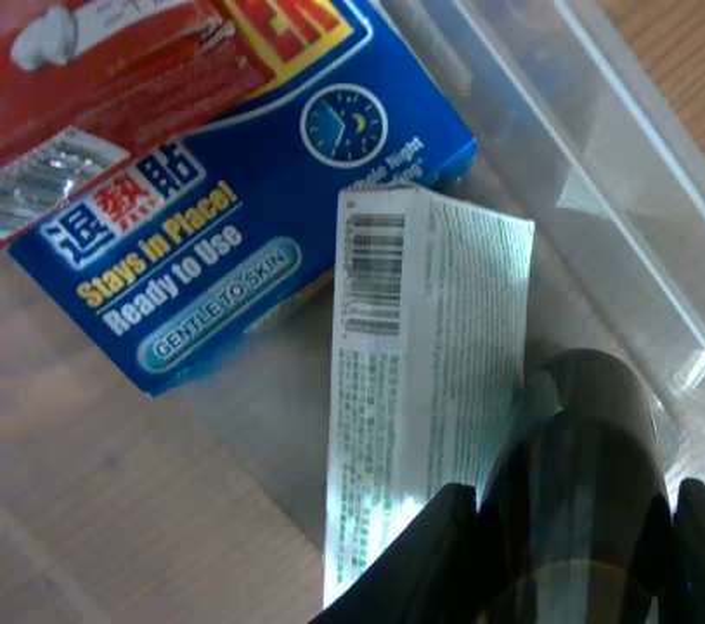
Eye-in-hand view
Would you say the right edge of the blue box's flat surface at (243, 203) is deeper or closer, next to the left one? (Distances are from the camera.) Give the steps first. Normal (right, down, forward): (-0.16, 0.03, -0.99)
Result: closer
